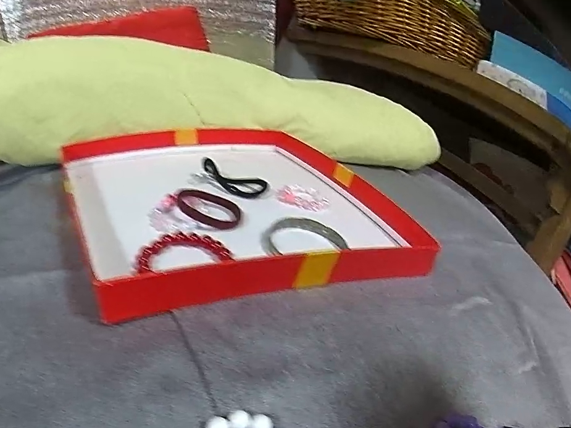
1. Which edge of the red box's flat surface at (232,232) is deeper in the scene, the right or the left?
Right.
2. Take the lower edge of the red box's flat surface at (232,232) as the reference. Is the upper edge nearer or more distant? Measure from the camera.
More distant.
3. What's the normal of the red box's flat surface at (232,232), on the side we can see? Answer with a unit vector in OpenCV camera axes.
x=0.18, y=-0.88, z=-0.43
